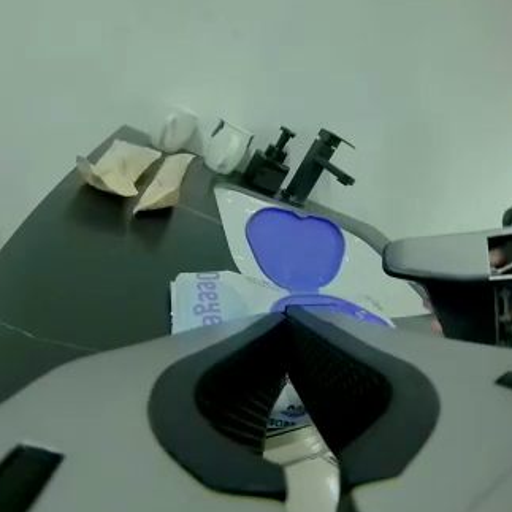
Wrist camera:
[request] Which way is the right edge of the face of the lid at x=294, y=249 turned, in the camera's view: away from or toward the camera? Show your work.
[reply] Normal (right, down, forward): x=0.42, y=-0.19, z=-0.89
Result: away from the camera
